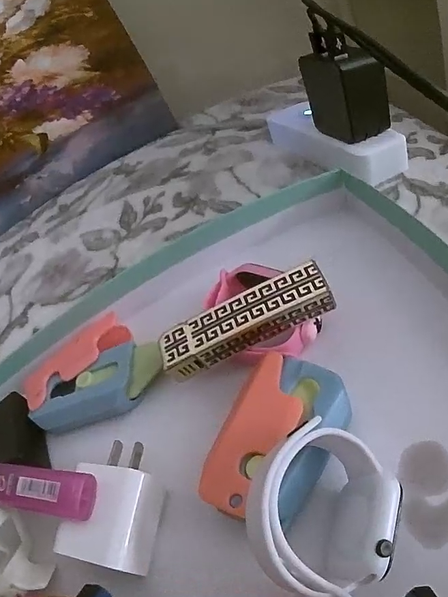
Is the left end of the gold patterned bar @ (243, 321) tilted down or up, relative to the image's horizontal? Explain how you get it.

Ends: left (160, 363); right (327, 283)
Result: Down

